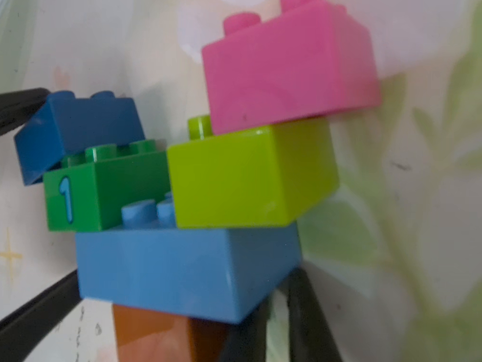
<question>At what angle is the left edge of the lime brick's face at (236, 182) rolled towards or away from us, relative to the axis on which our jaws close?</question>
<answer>25 deg away from us</answer>
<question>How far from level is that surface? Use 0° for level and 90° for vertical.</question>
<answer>5 deg</answer>
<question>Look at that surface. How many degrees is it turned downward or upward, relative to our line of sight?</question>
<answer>15 deg downward</answer>
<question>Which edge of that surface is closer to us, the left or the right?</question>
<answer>The right edge</answer>
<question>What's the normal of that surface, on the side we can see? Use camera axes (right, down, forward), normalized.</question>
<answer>(-0.52, 0.21, -0.83)</answer>
